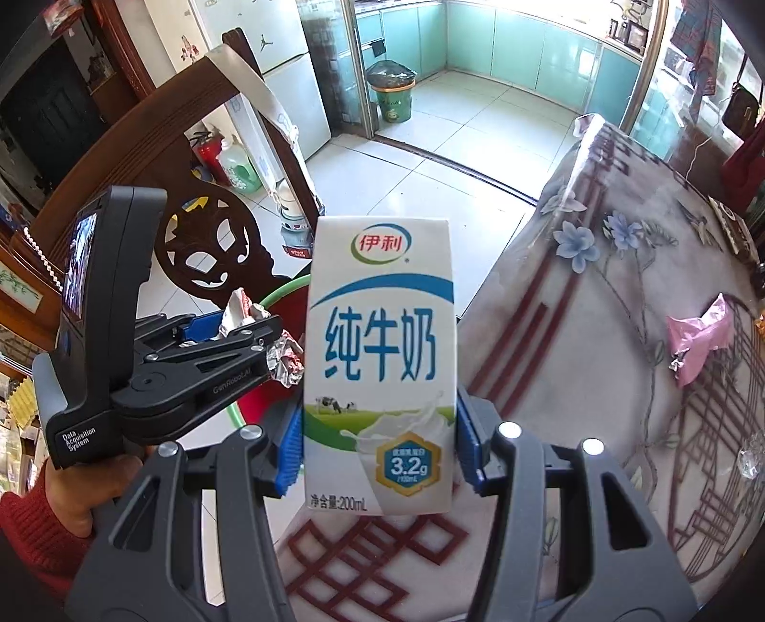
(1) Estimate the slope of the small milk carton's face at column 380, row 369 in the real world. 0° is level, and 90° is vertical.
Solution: 14 degrees.
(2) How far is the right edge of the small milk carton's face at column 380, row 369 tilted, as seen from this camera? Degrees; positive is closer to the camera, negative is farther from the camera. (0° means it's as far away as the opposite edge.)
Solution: 1
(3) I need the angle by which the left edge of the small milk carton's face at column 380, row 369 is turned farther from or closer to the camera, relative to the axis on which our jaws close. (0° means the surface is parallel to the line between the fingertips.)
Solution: Farther by 1 degree.
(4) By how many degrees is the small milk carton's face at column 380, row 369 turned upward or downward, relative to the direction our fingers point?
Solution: Up by 27 degrees.
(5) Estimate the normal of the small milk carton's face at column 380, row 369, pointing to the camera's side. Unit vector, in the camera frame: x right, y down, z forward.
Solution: x=-0.01, y=-0.18, z=-0.98
